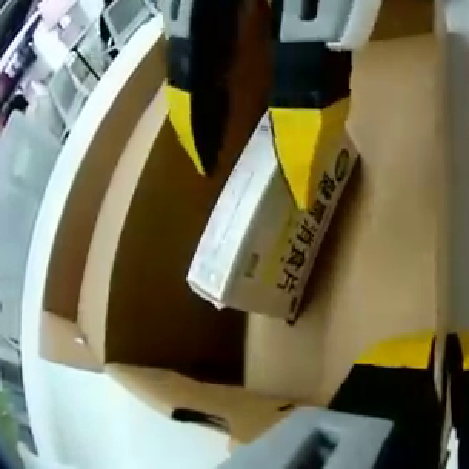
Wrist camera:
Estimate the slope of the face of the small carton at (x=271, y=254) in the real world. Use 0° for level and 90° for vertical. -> 89 degrees.
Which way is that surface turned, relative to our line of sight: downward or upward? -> Down.
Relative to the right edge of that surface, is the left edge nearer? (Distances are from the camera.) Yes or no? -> Yes.
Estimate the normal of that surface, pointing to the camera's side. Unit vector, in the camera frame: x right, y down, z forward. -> [0.64, 0.26, -0.72]
